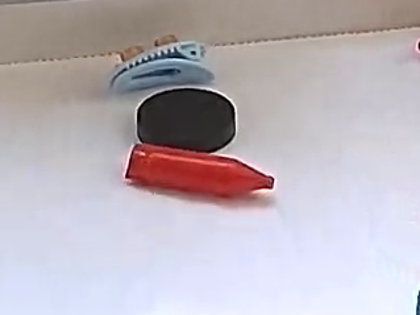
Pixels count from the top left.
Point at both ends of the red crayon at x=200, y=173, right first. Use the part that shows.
x=274, y=184 and x=127, y=162
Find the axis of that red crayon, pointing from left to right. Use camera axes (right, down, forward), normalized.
x=0.97, y=0.14, z=-0.18
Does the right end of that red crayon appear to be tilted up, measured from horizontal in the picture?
No
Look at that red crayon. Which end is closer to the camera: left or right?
The right end
